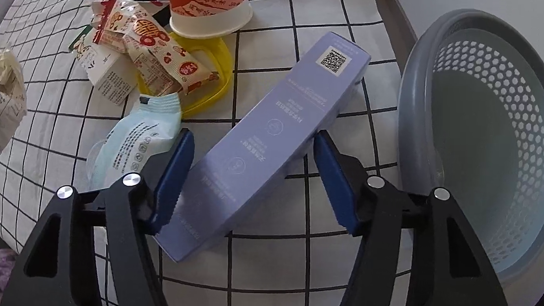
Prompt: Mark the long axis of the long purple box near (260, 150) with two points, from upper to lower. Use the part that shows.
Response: (350, 39) and (162, 250)

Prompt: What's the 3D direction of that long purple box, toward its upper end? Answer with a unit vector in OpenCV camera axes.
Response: (0.64, -0.75, 0.14)

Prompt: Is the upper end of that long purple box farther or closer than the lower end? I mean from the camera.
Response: farther

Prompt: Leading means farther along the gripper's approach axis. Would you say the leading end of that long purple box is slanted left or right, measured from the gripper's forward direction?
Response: right

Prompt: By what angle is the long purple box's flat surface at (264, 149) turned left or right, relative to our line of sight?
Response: left by 5 deg

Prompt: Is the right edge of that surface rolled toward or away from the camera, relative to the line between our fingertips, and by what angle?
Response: toward by 7 deg

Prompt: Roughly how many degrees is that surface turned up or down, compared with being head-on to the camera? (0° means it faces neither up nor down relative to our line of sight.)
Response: up by 15 deg

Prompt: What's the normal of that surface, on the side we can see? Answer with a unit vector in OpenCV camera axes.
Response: (-0.06, -0.24, -0.97)

